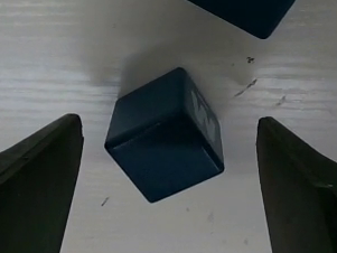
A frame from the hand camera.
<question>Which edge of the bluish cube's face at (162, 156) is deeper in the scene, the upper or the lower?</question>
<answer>Lower.</answer>
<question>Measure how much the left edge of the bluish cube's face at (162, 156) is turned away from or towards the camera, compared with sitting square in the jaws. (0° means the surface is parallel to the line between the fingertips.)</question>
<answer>3° towards.</answer>
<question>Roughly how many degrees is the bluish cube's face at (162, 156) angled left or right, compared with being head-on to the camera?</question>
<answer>0°.</answer>
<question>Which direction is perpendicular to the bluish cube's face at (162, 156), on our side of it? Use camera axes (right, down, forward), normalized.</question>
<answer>(0.01, 0.55, -0.83)</answer>
